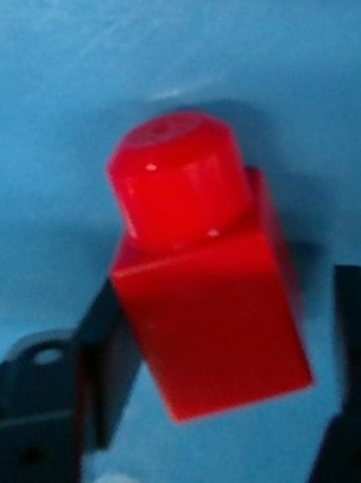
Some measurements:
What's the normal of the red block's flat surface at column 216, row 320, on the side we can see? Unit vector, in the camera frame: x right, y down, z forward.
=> x=-0.09, y=0.43, z=-0.90
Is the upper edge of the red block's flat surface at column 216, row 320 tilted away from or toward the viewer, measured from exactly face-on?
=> toward
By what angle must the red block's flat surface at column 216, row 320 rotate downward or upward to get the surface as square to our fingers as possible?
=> turn it 7° up
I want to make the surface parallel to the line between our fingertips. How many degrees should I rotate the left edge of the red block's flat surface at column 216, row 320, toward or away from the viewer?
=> turn it 2° away from the viewer
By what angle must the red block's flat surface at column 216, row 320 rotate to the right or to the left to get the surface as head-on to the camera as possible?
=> turn it 3° right
